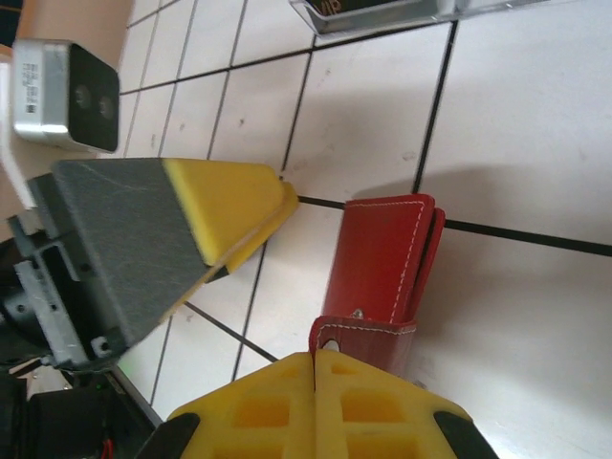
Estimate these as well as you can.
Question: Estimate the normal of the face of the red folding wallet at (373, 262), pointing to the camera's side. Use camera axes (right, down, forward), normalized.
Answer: (-0.89, -0.28, -0.35)

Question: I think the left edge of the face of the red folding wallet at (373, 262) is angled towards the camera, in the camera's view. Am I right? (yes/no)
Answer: no

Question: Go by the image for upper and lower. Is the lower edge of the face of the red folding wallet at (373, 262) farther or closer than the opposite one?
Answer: closer

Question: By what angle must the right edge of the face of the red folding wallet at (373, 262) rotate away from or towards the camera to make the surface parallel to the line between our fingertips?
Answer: turn it 62° away from the camera

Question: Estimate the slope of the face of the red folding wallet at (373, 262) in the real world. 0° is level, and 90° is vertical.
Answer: 25°

